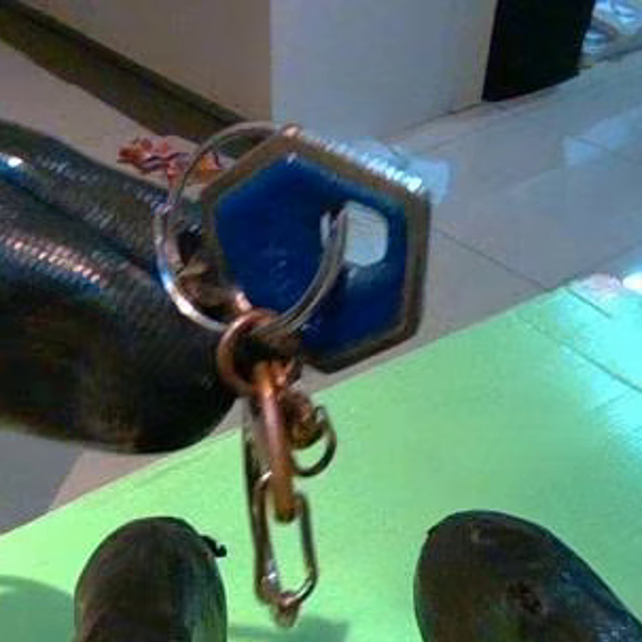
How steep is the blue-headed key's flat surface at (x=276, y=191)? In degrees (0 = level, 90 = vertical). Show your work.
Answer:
Normal (right, down, forward): x=-0.18, y=0.26, z=-0.95
Up: x=0.04, y=-0.83, z=-0.56
Result: 72 deg
